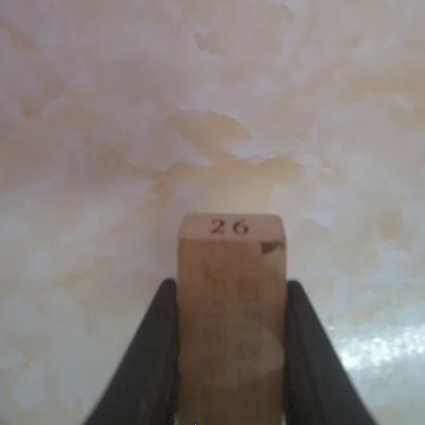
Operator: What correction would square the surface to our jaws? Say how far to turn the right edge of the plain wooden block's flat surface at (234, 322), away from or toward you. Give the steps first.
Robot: Normal (right, down, forward): x=-0.14, y=0.17, z=-0.98
Line between the fingertips: x=1.00, y=0.00, z=-0.05
Result: turn it away from me by 5 deg
